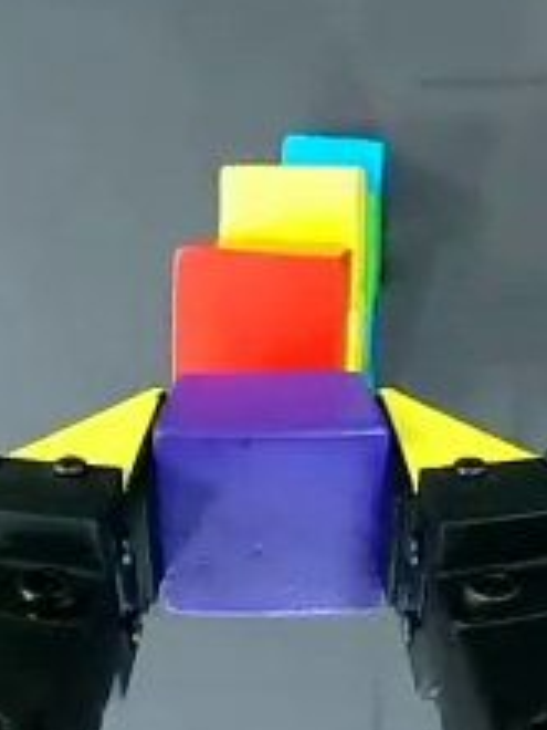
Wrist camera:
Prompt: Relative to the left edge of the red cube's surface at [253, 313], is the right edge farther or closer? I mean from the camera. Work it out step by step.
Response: Normal (right, down, forward): x=-0.15, y=0.25, z=-0.96
Result: Closer.

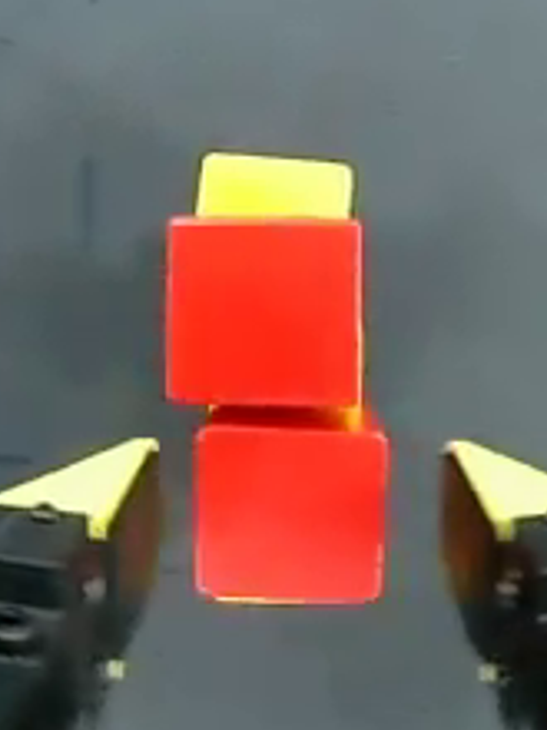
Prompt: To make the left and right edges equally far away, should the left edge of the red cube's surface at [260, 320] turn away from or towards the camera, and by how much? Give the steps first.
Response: Normal (right, down, forward): x=-0.02, y=0.06, z=-1.00
Result: Turn it 2° towards the camera.

